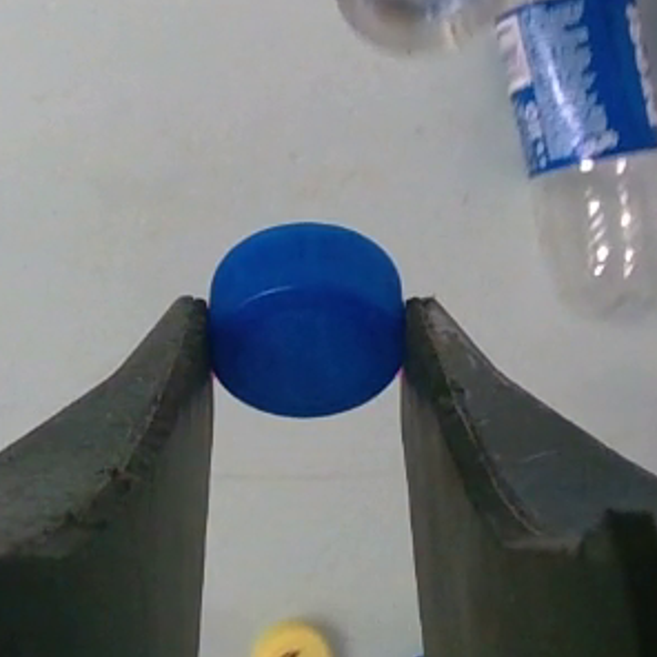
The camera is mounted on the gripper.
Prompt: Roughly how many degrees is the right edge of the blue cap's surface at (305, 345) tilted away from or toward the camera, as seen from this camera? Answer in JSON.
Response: {"direction": "away", "degrees": 1}

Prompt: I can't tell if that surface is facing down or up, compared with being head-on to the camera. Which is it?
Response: down

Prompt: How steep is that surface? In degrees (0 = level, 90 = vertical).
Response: 37°

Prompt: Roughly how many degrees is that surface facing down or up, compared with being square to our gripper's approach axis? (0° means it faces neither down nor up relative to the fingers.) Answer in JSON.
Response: {"direction": "up", "degrees": 26}

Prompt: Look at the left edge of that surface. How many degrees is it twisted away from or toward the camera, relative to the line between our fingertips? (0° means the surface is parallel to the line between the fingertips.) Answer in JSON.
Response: {"direction": "toward", "degrees": 2}

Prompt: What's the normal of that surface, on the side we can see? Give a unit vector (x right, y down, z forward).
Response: x=0.04, y=0.54, z=-0.84

